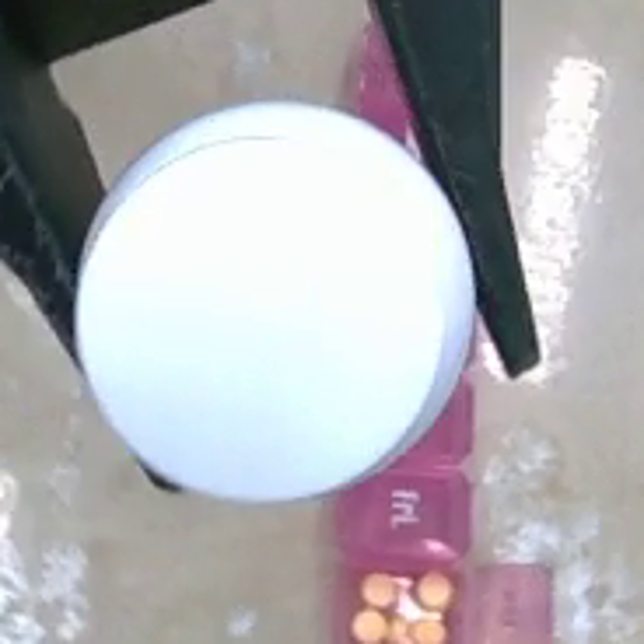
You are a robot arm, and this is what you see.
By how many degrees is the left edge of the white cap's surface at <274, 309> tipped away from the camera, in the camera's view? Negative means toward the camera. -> 1
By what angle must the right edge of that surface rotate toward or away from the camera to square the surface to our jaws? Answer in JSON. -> {"turn": "away", "degrees": 1}
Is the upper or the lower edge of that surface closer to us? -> the upper edge
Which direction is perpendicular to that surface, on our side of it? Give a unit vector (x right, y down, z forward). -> (0.01, 0.15, -0.99)
